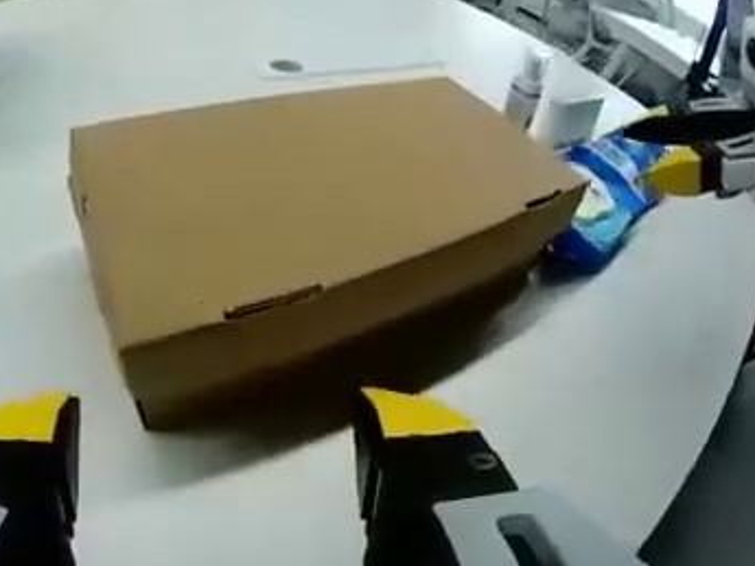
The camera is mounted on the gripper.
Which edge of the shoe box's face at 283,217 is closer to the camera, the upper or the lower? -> Lower
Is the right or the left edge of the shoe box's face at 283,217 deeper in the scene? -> Right
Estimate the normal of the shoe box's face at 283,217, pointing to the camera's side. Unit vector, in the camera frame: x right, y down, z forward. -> (0.25, -0.63, -0.73)
